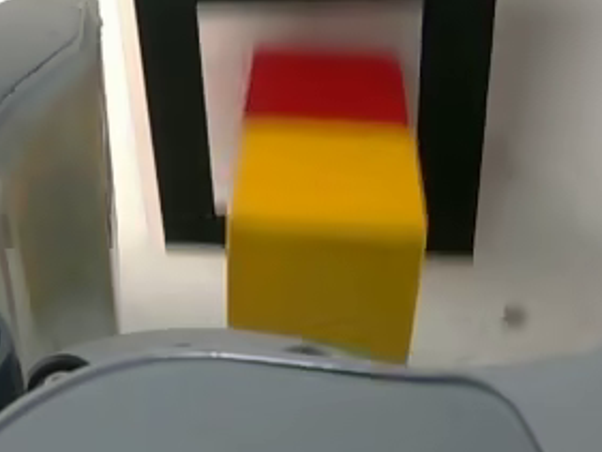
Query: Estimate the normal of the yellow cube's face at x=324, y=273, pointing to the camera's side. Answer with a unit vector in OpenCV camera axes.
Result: [-0.03, 0.60, -0.80]
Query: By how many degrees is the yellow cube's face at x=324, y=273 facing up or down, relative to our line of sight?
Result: Down by 40°.
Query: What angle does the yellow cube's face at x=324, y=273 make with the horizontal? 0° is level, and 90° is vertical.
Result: 2°.
